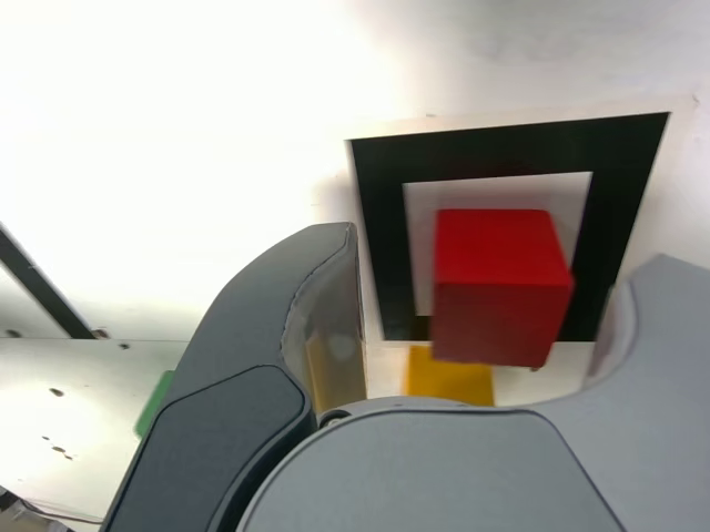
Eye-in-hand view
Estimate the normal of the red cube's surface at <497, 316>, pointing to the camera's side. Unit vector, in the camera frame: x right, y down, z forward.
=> x=-0.14, y=0.62, z=-0.77
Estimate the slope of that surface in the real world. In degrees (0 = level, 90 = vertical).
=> 3 degrees.
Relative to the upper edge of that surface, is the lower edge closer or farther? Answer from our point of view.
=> Farther.
